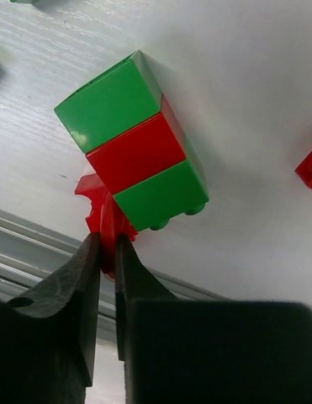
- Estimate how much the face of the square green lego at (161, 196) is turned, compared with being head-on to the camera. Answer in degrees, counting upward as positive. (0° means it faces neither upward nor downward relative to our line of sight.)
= -28
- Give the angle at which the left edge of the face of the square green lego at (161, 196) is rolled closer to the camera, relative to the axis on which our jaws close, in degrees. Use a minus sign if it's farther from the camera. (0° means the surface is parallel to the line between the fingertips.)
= -6
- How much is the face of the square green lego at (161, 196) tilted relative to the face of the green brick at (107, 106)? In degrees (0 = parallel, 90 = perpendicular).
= 1 degree
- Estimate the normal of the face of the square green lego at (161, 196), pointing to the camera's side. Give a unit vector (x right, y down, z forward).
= (-0.02, 0.49, -0.87)
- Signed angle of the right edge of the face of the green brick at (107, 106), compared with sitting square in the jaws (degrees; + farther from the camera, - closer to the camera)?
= -6
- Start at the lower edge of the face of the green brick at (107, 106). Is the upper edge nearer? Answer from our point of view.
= yes
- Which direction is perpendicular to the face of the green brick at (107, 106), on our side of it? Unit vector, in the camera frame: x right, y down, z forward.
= (-0.03, 0.47, -0.88)
